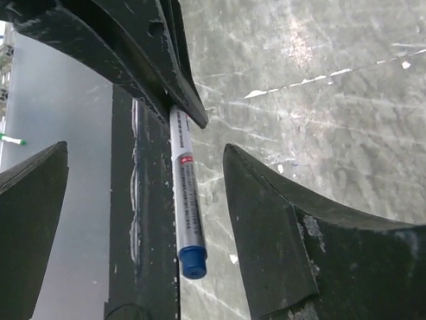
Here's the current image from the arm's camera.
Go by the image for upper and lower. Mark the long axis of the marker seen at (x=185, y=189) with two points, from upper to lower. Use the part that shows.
(x=176, y=107) and (x=196, y=279)

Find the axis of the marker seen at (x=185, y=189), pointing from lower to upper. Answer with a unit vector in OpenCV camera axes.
(-0.14, -0.69, 0.71)

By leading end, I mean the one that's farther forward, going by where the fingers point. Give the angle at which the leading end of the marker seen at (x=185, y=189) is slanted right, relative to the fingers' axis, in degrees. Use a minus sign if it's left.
-2

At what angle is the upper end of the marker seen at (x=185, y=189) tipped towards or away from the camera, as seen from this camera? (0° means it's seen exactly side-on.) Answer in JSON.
{"direction": "away", "degrees": 45}

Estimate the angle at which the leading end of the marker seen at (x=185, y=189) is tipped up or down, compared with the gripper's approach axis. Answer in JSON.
{"direction": "down", "degrees": 15}

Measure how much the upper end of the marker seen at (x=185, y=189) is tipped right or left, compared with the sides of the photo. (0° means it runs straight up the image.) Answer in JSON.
{"direction": "left", "degrees": 6}

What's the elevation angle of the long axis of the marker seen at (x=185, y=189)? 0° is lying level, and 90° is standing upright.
26 degrees

